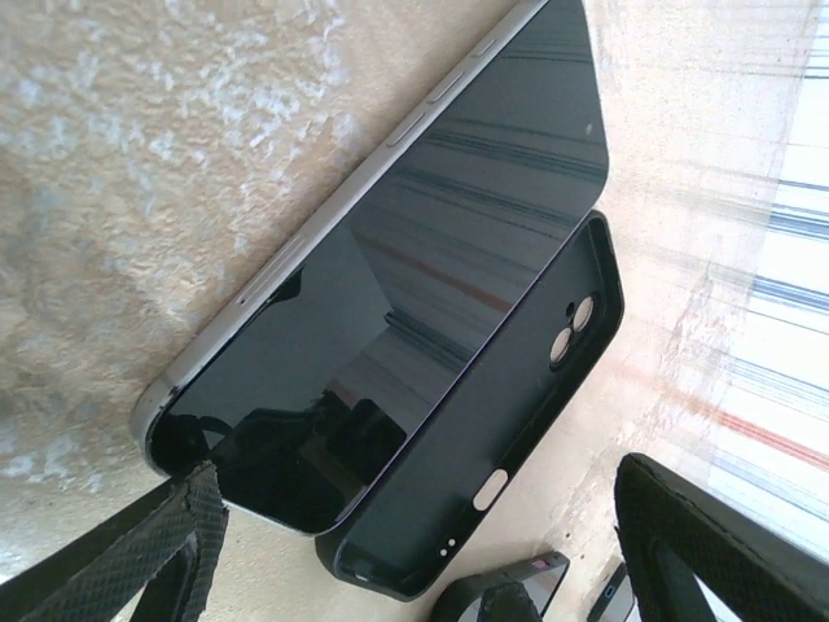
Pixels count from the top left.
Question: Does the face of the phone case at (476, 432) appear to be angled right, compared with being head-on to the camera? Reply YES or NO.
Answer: YES

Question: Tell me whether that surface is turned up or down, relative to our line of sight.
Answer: Down.

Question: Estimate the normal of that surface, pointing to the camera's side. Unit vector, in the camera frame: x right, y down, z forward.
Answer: [0.69, 0.37, -0.63]

